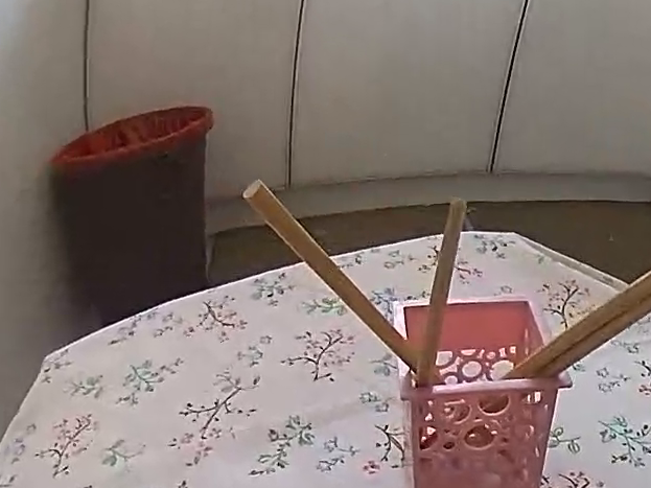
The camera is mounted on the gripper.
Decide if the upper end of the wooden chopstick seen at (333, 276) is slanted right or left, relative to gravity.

Left

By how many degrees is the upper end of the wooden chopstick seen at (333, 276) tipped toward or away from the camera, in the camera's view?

32° toward

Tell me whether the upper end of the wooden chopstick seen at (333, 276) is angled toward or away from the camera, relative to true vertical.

Toward

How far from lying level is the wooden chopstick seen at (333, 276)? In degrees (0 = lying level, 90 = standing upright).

54°

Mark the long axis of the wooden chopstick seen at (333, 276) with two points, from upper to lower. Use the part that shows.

(249, 186) and (420, 367)

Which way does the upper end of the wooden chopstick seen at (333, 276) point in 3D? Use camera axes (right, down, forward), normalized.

x=-0.60, y=-0.64, z=-0.47

